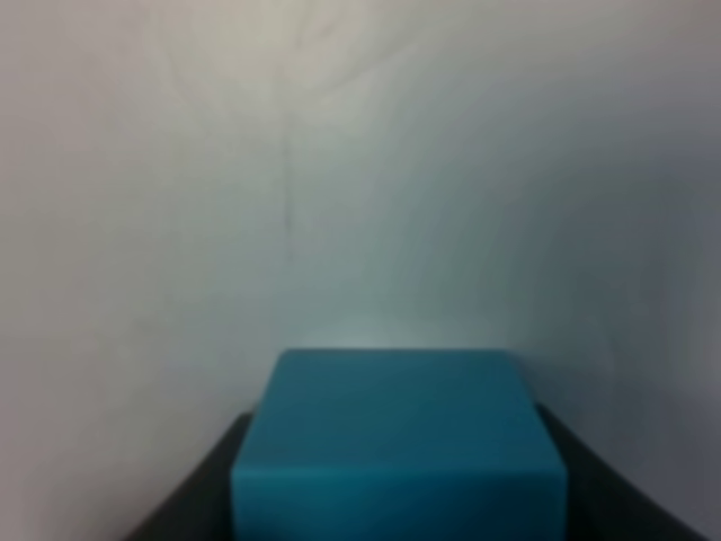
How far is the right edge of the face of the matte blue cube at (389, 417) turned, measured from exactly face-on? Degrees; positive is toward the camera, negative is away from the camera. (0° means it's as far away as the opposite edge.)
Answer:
-2
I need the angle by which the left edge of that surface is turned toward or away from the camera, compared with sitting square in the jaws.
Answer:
Away from the camera by 1 degree.
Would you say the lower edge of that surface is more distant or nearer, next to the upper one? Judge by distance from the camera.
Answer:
Nearer.
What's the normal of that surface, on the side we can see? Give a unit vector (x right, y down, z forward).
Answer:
(0.00, -0.92, -0.38)
